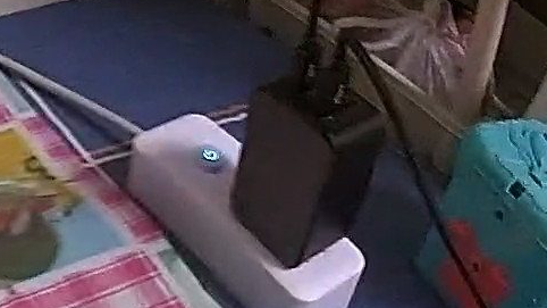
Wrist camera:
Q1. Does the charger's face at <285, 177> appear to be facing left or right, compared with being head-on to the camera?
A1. left

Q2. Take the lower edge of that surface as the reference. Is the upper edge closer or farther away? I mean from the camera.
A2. closer

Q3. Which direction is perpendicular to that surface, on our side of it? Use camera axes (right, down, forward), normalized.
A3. x=-0.64, y=0.34, z=-0.69

